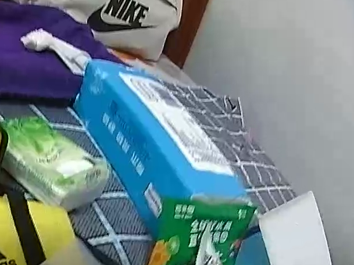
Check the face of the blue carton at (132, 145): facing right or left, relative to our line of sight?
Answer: Left
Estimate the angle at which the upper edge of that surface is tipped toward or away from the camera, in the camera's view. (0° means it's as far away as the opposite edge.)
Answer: 0 degrees
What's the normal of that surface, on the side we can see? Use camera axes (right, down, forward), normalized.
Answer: x=-0.67, y=-0.04, z=-0.74
